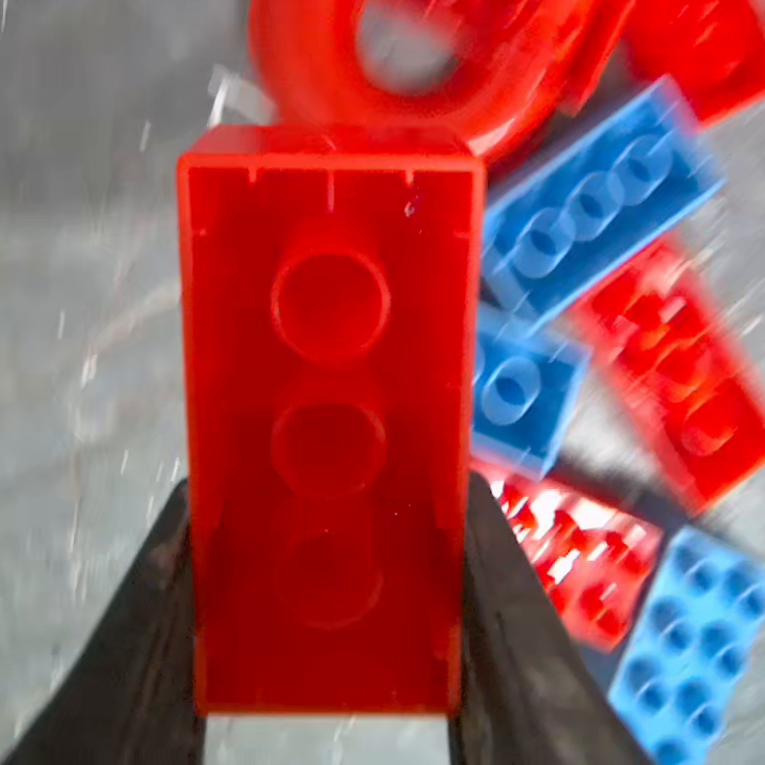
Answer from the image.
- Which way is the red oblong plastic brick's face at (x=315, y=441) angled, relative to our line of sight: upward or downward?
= down
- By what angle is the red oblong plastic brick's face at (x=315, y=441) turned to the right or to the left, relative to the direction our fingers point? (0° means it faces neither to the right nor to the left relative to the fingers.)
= 2 deg left
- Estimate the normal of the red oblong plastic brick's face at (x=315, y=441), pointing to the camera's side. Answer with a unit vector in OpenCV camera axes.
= [0.05, 0.41, -0.91]
